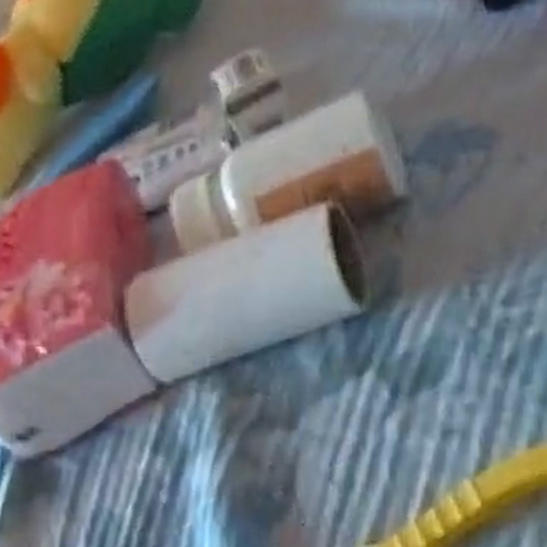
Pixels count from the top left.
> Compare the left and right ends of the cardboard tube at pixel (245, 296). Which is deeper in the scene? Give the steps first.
Ends: right (360, 248); left (132, 346)
Axis, left to right (right, down, forward): (0.87, -0.34, -0.36)
Result: the left end
